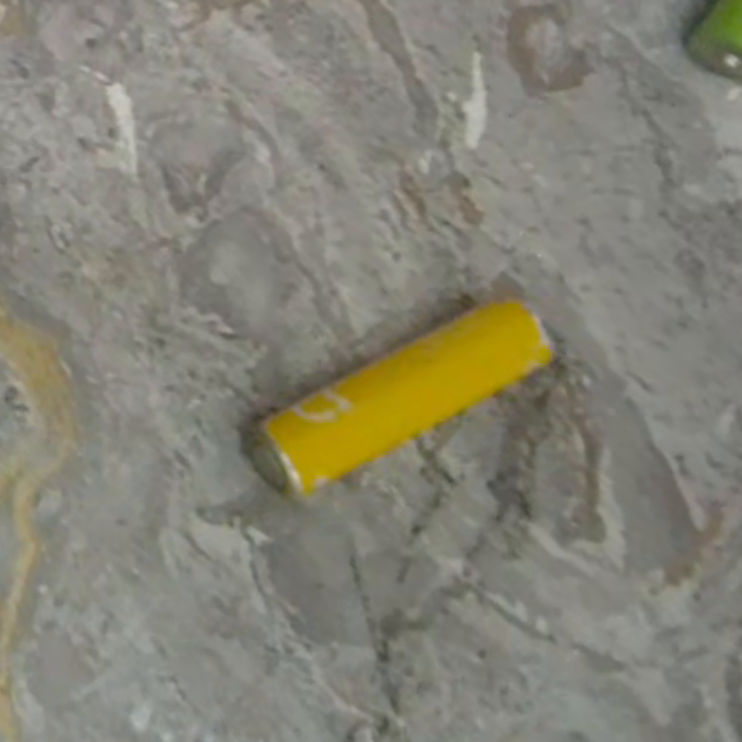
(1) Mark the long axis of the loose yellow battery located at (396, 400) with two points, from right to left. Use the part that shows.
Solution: (540, 322) and (262, 473)
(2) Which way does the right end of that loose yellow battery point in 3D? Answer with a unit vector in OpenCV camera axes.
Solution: [0.76, -0.46, 0.46]
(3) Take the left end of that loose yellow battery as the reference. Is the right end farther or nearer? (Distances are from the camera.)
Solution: farther
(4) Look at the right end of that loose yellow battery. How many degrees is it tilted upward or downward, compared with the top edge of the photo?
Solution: upward by 29°
